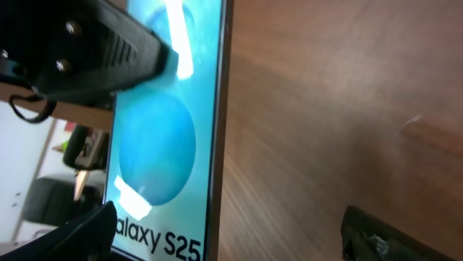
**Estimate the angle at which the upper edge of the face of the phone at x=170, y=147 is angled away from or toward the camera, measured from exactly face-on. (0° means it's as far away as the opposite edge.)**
4 deg away

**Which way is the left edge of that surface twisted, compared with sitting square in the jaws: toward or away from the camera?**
away

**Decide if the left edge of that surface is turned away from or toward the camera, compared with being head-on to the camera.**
away

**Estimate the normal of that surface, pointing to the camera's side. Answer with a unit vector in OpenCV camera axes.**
(-0.50, -0.11, -0.86)

